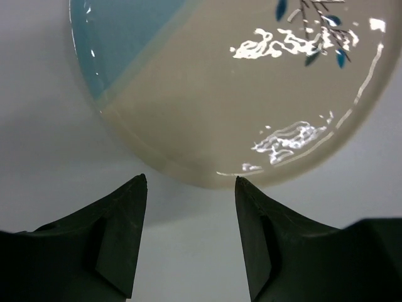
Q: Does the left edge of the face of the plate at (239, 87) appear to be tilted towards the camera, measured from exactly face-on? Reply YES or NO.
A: YES
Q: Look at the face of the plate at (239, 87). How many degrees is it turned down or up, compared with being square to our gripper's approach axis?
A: up by 29 degrees
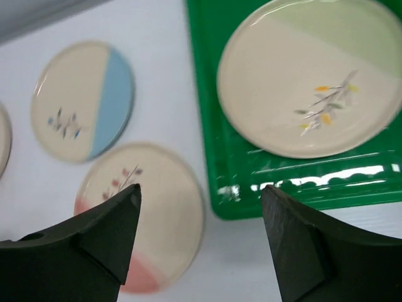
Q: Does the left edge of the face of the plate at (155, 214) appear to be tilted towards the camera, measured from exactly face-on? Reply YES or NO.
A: NO
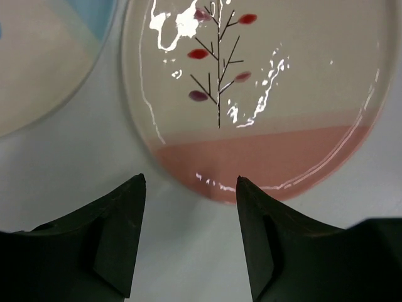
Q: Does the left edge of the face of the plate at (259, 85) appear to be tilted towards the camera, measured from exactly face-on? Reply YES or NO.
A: YES
